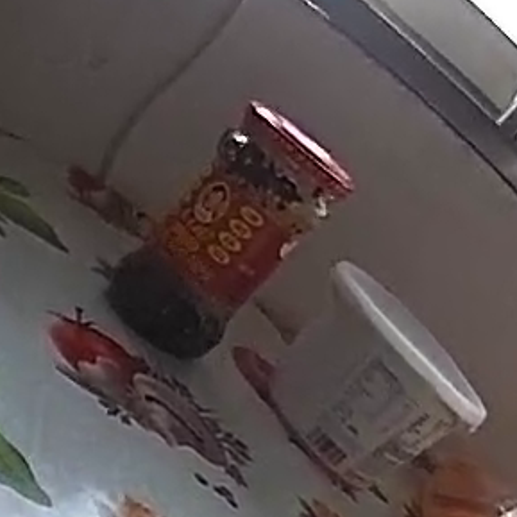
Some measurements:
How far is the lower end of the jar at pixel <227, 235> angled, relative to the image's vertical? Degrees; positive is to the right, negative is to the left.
-40
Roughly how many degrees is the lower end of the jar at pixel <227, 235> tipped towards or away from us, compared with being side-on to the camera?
Away by 13 deg
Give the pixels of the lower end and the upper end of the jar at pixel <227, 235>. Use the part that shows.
<143, 336> and <309, 136>
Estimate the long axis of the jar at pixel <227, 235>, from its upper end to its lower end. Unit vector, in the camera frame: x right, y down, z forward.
[-0.64, 0.74, 0.22]
